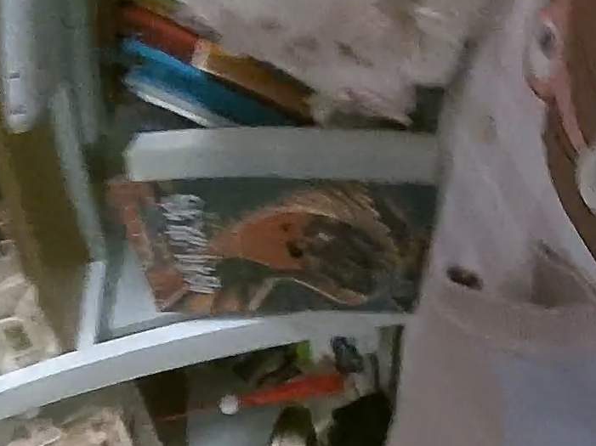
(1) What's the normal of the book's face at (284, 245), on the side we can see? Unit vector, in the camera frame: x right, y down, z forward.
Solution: (-0.12, 0.76, -0.64)
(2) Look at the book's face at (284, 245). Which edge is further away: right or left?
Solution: Left
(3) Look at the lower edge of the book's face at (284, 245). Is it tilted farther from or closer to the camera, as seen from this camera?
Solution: Farther
